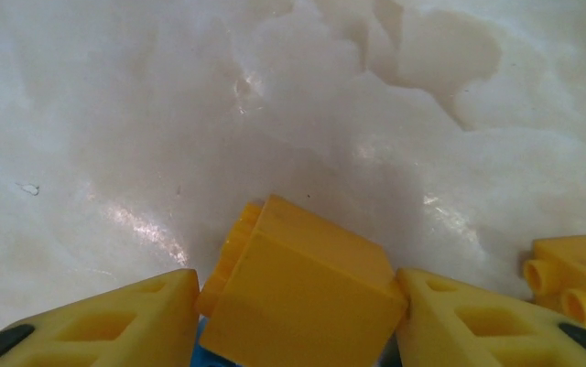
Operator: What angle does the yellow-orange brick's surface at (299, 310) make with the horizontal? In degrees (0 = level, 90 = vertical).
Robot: 4°.
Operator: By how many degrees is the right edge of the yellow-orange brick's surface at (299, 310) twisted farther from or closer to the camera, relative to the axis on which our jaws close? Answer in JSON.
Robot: {"direction": "none", "degrees": 0}
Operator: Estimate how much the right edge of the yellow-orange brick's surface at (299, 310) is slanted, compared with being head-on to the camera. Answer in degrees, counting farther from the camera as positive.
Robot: 1
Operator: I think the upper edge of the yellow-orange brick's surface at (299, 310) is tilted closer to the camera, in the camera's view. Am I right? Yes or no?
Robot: Yes.
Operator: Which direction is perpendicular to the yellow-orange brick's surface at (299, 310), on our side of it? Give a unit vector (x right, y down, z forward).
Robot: [0.00, 0.17, -0.99]
